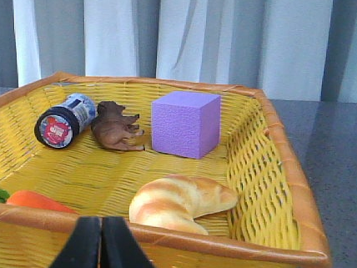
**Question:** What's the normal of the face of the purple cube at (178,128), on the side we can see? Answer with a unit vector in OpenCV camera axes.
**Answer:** x=-0.42, y=0.30, z=-0.86

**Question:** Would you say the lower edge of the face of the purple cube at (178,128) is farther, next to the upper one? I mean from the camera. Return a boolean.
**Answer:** True

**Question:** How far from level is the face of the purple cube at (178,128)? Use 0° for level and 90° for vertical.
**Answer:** 89 degrees

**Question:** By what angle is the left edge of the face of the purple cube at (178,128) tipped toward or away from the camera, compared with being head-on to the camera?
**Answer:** Away from the camera by 26 degrees

